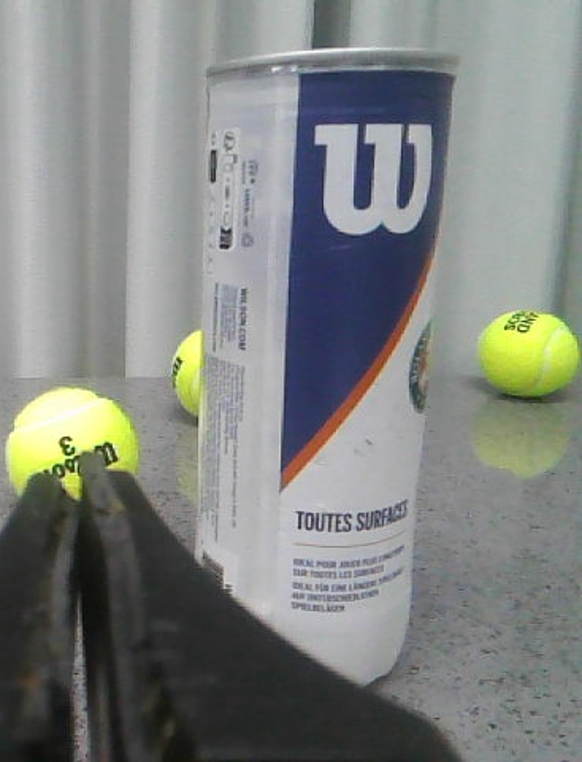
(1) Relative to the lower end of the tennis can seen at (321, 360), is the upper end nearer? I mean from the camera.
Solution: Yep.
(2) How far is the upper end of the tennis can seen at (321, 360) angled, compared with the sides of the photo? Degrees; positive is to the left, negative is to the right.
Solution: -4
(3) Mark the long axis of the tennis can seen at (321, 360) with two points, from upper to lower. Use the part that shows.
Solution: (345, 48) and (300, 671)
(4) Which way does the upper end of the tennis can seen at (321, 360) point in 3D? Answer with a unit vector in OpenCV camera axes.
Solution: x=0.06, y=-0.97, z=-0.25
